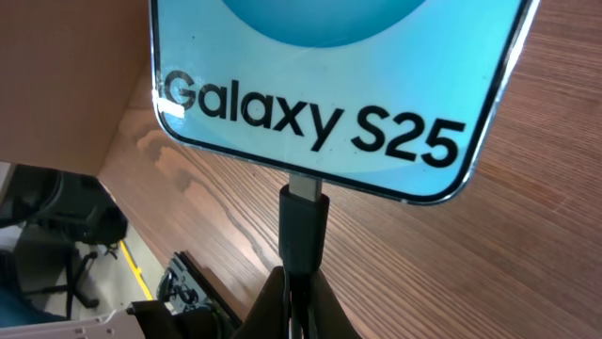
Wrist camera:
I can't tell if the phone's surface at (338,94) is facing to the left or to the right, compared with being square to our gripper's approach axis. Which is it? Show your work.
Normal (right, down, forward): (-0.35, 0.30, -0.89)
Fingers: (0.00, -0.42, 0.91)
Result: left
